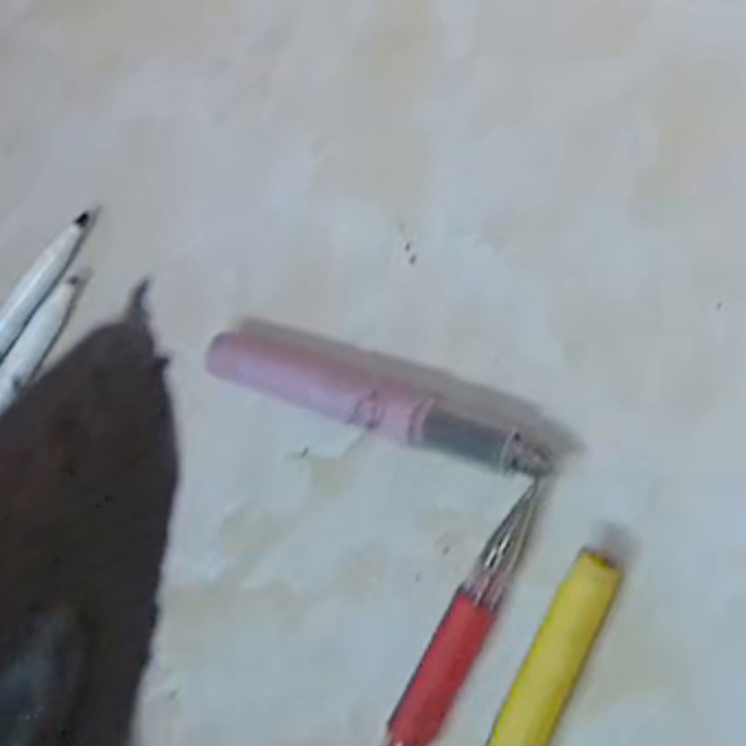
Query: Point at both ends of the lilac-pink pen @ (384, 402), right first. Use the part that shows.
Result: (552, 467) and (213, 336)
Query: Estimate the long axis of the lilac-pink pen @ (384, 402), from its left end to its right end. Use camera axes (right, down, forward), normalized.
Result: (0.70, 0.27, -0.66)
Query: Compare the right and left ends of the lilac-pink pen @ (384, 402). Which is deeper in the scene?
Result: Left
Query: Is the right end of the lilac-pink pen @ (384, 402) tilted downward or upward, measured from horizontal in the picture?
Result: Down
